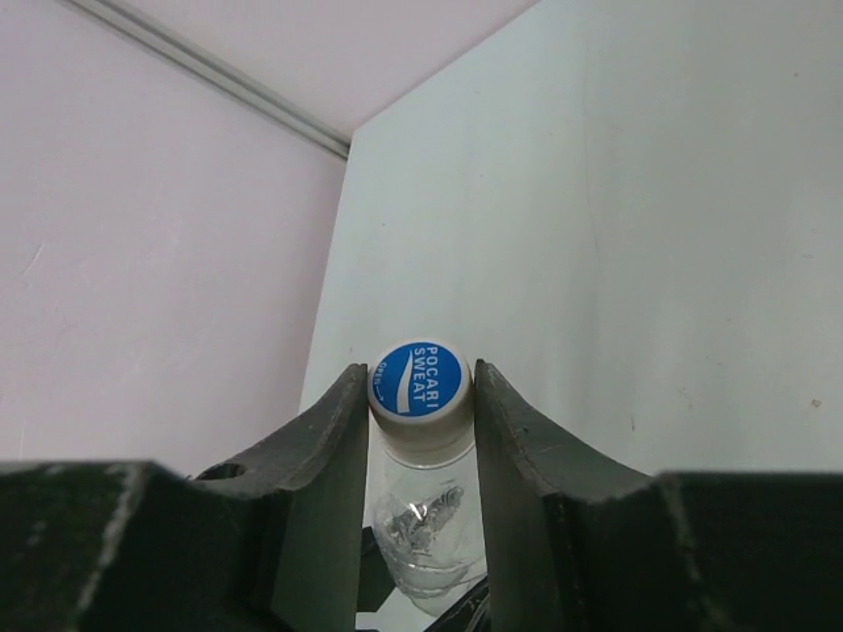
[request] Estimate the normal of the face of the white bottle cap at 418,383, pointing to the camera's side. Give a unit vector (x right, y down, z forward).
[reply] x=-0.11, y=-0.61, z=-0.78
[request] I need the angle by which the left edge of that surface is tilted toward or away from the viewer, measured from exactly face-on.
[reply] away from the viewer by 8°
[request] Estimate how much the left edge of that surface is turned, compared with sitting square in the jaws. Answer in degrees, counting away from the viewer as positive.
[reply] 5
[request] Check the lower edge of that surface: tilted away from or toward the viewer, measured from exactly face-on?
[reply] toward the viewer
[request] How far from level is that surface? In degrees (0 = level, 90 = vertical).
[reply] 43°
